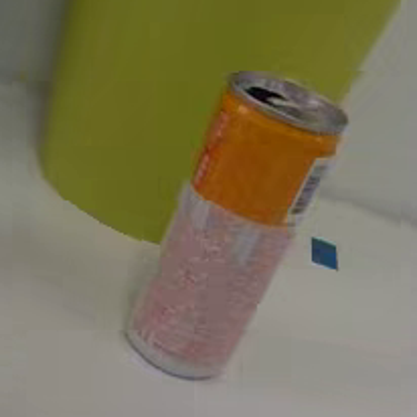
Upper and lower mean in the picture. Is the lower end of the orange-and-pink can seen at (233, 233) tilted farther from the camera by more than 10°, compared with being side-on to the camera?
Yes.

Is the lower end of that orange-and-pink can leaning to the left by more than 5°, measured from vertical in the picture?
Yes.

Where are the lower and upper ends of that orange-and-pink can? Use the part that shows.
(169, 371) and (300, 85)

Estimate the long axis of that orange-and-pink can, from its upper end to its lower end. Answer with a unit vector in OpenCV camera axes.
[-0.36, 0.84, 0.40]

